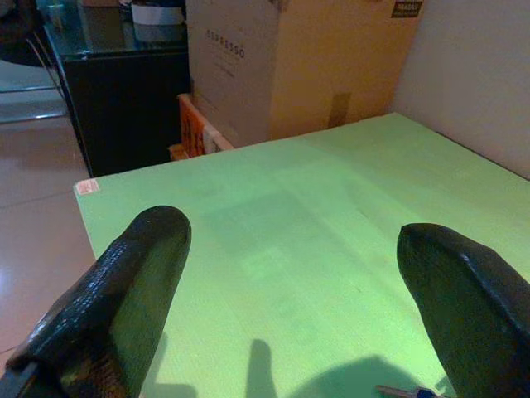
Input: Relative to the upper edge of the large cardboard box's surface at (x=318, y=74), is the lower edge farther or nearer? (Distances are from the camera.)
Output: farther
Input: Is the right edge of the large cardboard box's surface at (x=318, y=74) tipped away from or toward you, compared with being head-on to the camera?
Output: away
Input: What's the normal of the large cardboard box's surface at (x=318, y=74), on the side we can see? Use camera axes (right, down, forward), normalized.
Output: (0.53, 0.57, -0.63)
